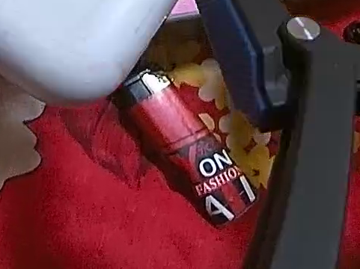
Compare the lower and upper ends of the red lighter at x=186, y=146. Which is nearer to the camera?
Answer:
upper
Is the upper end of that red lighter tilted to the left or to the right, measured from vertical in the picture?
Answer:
left
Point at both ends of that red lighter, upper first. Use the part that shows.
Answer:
x=131, y=75 and x=243, y=214
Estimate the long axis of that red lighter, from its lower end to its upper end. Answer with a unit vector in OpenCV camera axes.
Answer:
(-0.59, -0.80, -0.11)
